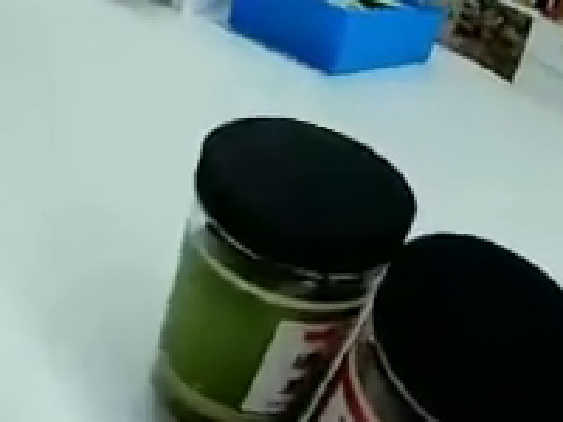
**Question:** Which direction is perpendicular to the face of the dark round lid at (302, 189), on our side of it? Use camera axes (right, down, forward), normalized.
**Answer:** x=0.26, y=-0.78, z=-0.57

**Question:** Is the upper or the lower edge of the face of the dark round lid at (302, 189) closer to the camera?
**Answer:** The lower edge

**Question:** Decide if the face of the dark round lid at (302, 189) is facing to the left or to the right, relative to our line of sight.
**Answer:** Right

